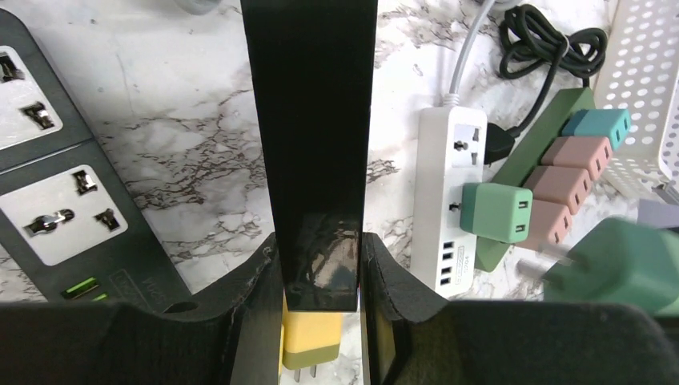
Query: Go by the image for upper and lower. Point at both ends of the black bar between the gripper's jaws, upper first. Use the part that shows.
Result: x=303, y=0 and x=326, y=312
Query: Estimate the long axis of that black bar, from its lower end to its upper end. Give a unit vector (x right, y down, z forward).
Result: x=-0.03, y=-0.82, z=-0.57
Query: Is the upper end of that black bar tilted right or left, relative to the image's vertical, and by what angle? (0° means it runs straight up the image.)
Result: Left by 4 deg
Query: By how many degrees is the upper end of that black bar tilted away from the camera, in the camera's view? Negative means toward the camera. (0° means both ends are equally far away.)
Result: -36
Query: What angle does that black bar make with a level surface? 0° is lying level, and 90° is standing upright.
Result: 21 deg
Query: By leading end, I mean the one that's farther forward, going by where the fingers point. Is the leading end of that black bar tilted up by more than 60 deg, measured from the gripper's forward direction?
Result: Yes
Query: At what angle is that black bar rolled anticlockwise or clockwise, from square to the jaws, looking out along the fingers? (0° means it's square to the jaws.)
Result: Anticlockwise by 2 deg
